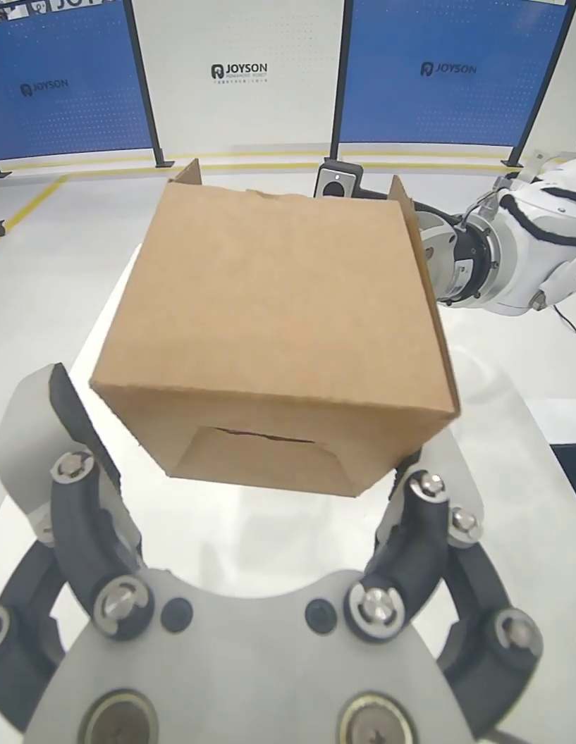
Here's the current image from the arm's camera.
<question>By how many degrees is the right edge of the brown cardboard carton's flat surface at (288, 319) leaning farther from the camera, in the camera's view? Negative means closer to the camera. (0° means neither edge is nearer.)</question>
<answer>7</answer>
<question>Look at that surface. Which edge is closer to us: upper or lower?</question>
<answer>lower</answer>
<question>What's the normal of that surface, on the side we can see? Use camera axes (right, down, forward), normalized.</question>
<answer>x=0.10, y=-0.50, z=-0.86</answer>
